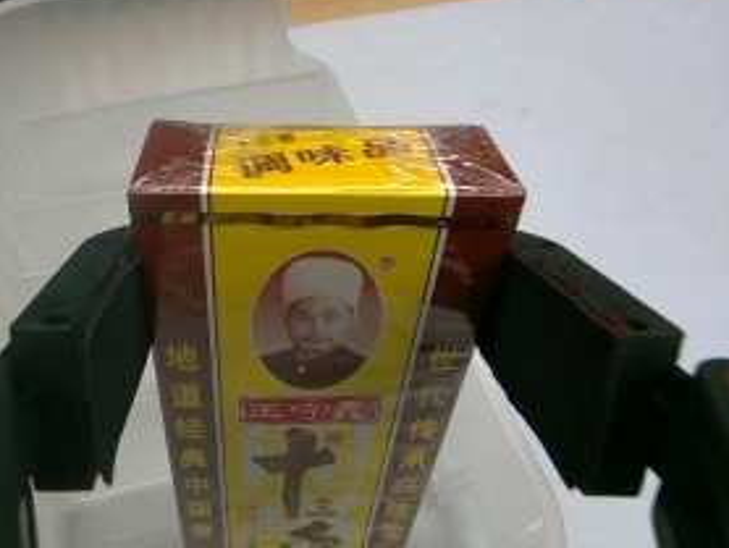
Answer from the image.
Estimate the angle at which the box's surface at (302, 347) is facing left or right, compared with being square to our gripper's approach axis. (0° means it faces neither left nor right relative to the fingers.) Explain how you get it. Normal (right, down, forward): [0.15, 0.53, -0.83]
Fingers: [-0.17, -0.37, 0.91]
Result: 0°
